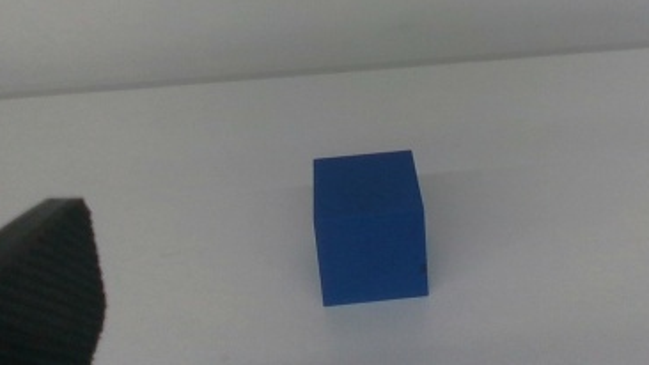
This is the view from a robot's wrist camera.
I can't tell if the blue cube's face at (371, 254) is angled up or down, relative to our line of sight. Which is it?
Down.
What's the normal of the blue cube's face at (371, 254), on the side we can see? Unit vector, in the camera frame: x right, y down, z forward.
(0.02, 0.62, -0.79)
